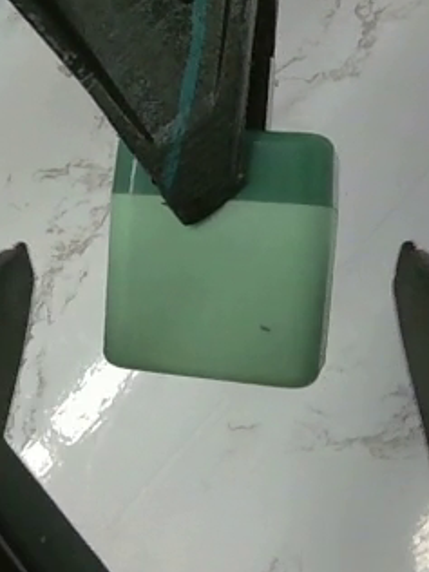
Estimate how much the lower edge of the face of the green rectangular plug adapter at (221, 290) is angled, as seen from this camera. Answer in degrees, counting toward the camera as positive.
-9

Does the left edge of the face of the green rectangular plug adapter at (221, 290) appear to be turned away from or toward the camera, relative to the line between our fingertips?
Away

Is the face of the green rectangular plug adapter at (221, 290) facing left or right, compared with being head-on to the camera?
Left

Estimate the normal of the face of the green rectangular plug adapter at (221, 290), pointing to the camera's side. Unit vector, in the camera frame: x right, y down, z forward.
(-0.20, 0.15, -0.97)

